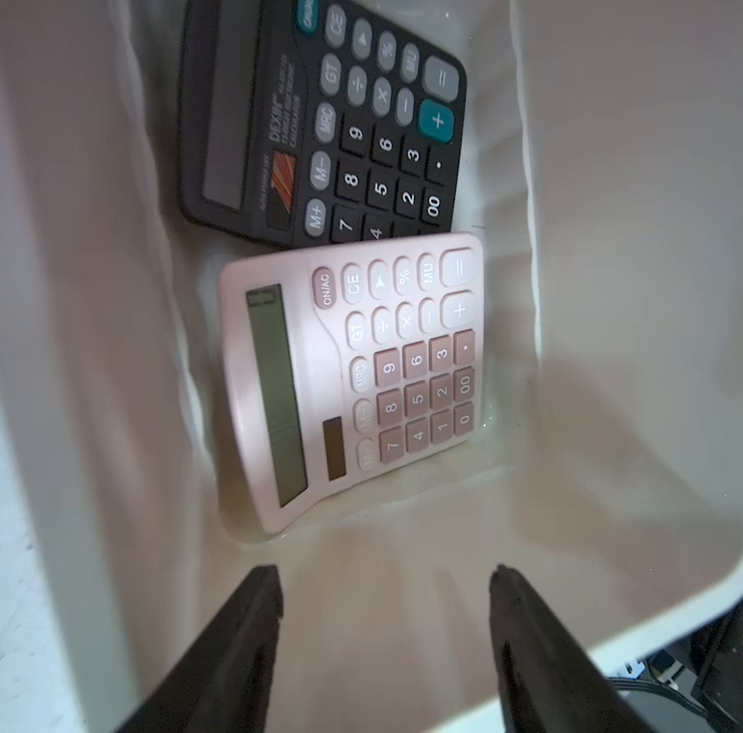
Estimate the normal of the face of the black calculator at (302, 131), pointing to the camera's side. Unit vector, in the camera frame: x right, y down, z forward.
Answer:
(0.39, 0.16, -0.91)
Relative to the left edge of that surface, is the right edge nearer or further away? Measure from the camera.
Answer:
further away
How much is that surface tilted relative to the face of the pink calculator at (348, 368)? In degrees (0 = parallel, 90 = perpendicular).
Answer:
8 degrees
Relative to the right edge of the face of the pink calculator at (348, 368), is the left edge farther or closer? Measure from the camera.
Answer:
closer
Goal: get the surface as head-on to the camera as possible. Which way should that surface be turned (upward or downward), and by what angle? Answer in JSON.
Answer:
{"turn": "up", "degrees": 14}
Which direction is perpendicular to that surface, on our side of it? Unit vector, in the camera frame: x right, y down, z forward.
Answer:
(0.50, 0.21, -0.84)
